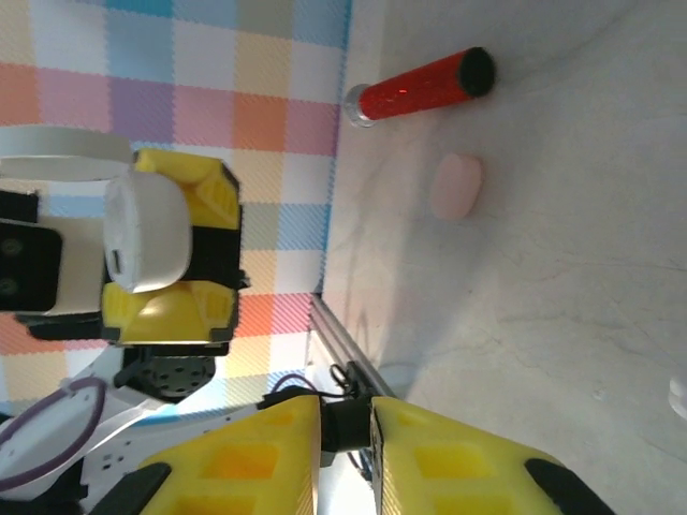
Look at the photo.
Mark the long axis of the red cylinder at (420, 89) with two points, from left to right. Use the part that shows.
(351, 108) and (495, 69)
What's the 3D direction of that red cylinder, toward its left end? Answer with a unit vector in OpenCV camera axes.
x=-0.42, y=-0.19, z=0.89
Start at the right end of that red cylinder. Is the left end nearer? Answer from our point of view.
no
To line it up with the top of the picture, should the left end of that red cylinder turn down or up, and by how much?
turn it 15° up
